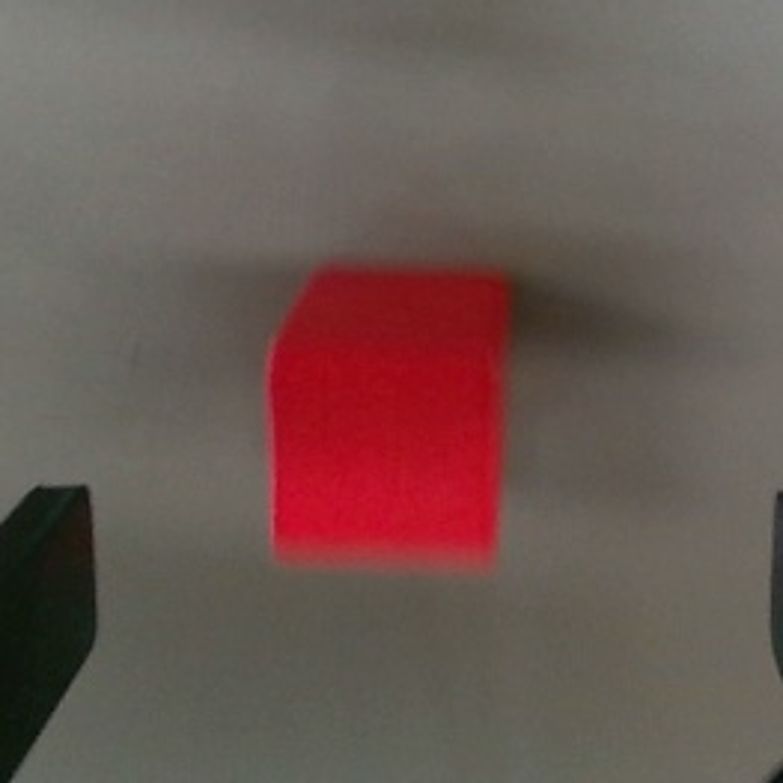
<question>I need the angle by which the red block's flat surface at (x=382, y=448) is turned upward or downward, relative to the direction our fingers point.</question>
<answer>5° down</answer>
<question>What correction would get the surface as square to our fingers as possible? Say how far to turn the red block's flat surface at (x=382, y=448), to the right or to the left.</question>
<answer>Turn it 1° right</answer>
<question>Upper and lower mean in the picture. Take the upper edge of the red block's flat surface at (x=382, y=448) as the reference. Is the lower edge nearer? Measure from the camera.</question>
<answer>No</answer>
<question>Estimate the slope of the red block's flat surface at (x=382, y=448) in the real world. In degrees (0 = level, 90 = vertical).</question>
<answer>3°</answer>
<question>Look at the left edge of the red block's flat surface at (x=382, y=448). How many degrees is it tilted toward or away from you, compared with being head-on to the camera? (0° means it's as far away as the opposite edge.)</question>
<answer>7° away</answer>
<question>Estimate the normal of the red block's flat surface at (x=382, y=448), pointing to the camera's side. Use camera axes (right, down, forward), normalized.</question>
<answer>(-0.10, 0.42, -0.90)</answer>
